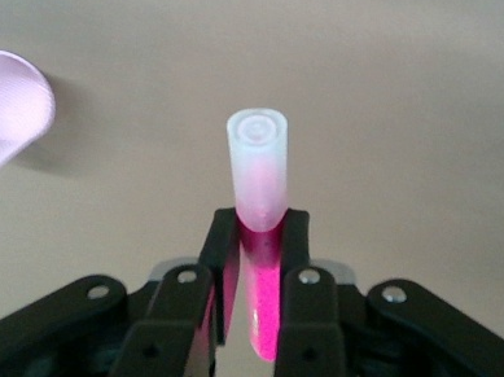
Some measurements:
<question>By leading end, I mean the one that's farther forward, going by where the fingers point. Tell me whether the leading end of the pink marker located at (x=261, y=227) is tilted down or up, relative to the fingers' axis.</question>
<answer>down</answer>
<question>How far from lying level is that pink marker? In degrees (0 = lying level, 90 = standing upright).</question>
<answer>12 deg</answer>
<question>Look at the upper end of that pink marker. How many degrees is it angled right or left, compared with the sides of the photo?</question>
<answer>1 deg left</answer>
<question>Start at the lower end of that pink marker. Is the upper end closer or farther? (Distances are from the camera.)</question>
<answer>closer</answer>
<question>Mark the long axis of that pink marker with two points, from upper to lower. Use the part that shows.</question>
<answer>(x=259, y=109) and (x=264, y=361)</answer>
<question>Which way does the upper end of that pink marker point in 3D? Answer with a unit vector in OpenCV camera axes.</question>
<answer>x=-0.03, y=-0.73, z=-0.68</answer>
